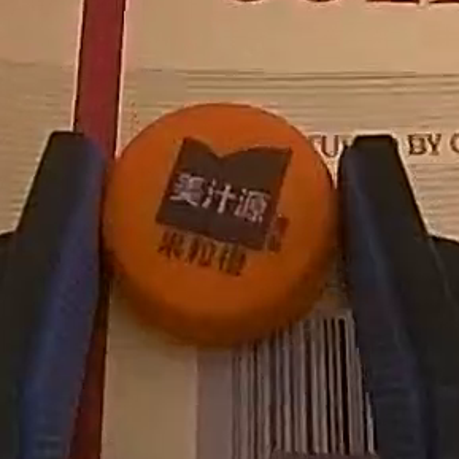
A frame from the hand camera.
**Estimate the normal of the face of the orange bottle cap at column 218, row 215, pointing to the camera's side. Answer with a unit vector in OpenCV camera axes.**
(-0.02, -0.25, -0.97)

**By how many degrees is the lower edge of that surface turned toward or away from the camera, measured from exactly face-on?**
Toward by 15 degrees.

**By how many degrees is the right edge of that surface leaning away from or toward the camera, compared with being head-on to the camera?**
Toward by 2 degrees.

